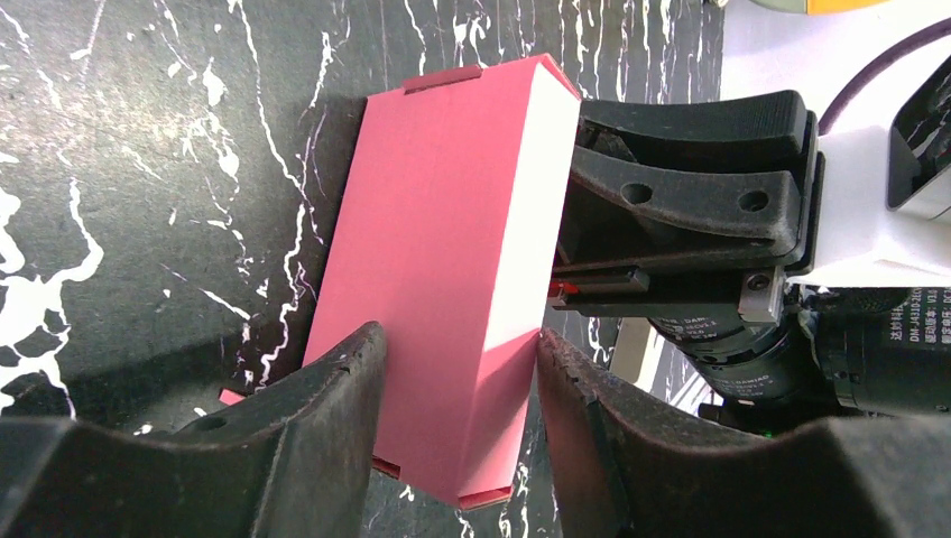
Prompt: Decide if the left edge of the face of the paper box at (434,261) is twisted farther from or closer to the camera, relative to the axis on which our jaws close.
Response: Farther

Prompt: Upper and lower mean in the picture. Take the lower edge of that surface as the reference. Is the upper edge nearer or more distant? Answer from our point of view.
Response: More distant

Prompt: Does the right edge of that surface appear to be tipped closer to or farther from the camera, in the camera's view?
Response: Closer

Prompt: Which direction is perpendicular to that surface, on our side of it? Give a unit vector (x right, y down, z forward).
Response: x=-0.57, y=-0.23, z=-0.79

